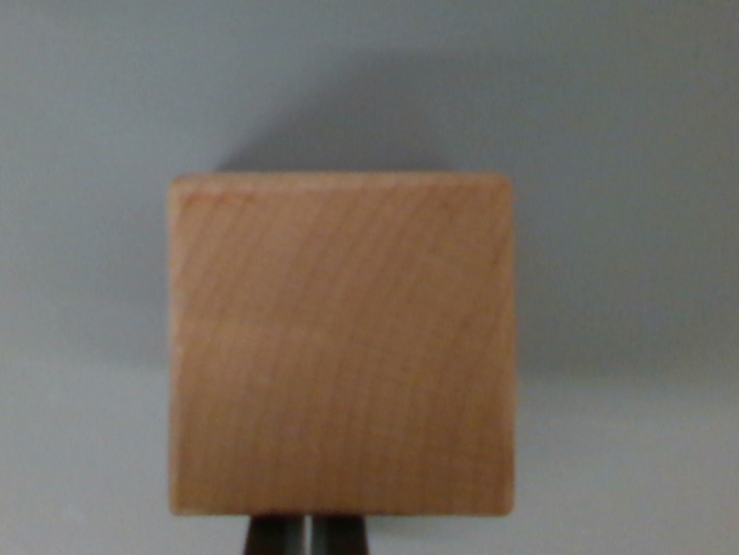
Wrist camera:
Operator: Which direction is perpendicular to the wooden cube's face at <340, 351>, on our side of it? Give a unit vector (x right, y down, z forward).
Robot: x=0.03, y=0.12, z=-0.99
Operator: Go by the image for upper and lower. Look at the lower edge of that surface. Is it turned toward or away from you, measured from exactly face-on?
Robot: Away from me
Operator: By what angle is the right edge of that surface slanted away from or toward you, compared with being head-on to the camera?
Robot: 0°
